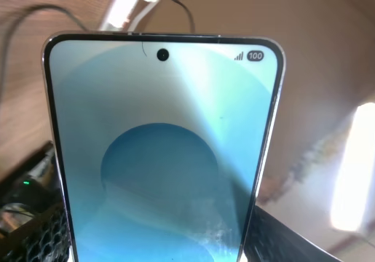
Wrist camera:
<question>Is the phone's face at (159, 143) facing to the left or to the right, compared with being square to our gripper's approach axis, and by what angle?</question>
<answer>To the right by 1°</answer>
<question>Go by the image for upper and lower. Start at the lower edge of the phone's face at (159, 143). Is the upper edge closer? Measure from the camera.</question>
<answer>Yes</answer>
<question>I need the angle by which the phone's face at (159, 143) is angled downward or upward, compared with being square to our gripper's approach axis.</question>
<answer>Upward by 6°</answer>
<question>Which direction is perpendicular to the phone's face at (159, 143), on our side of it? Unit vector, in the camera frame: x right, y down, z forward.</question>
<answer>x=0.12, y=0.35, z=-0.93</answer>
